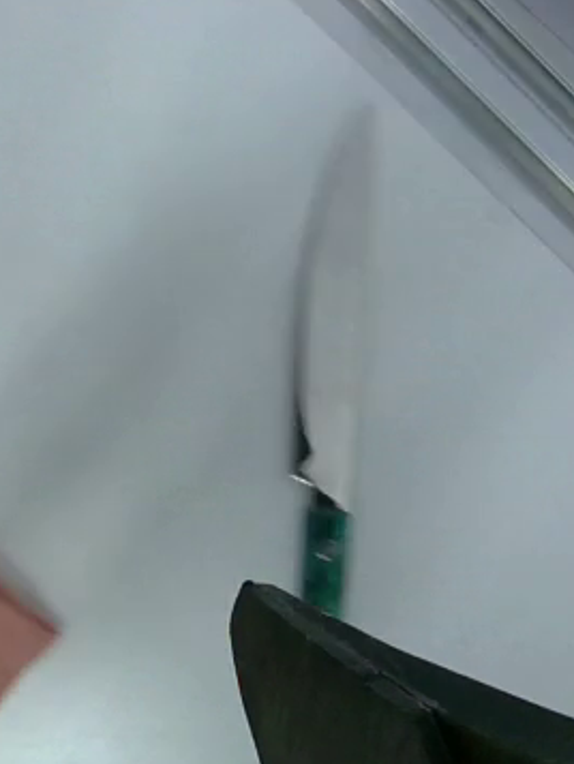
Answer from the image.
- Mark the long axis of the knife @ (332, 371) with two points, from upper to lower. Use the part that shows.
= (344, 112) and (319, 613)
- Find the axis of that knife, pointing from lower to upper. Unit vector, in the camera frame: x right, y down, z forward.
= (0.03, -1.00, 0.05)
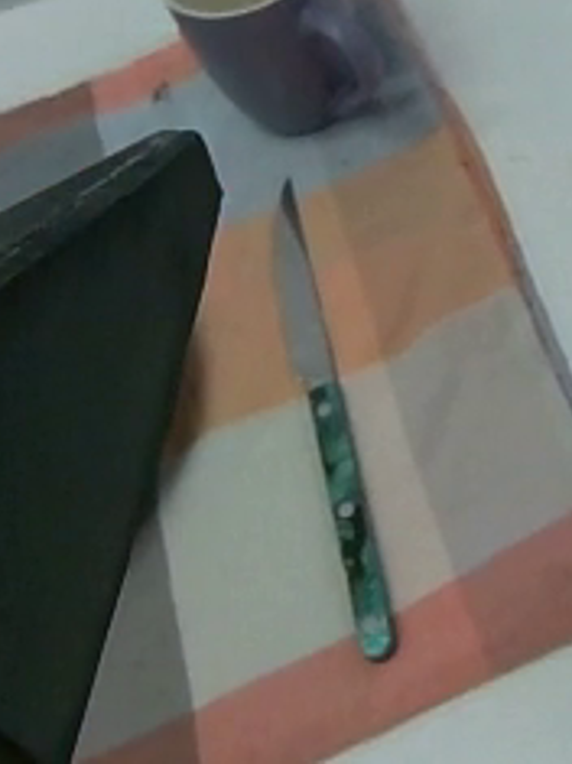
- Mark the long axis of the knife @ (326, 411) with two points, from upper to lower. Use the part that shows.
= (272, 184) and (386, 658)
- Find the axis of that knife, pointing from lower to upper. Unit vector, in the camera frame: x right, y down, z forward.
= (-0.20, -0.80, 0.57)
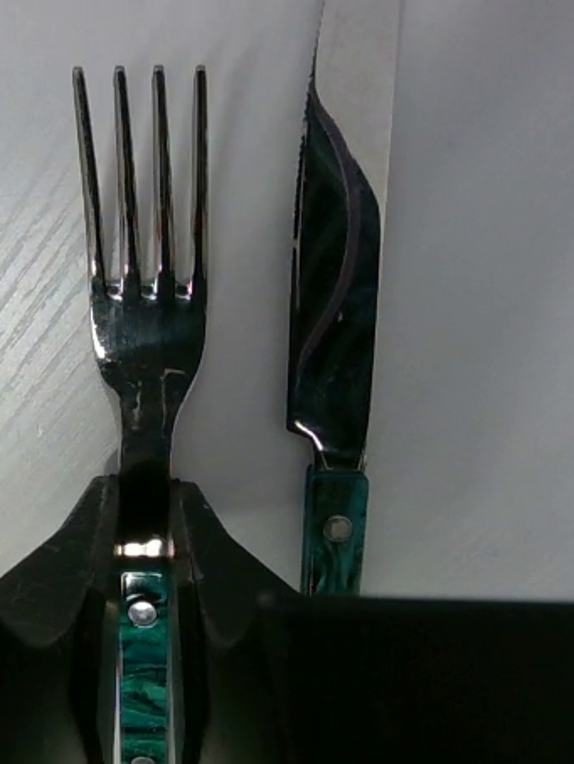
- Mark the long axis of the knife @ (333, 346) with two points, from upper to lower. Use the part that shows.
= (328, 86) and (336, 595)
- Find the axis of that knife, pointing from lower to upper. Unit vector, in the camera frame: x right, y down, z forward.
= (-0.03, -0.97, -0.24)
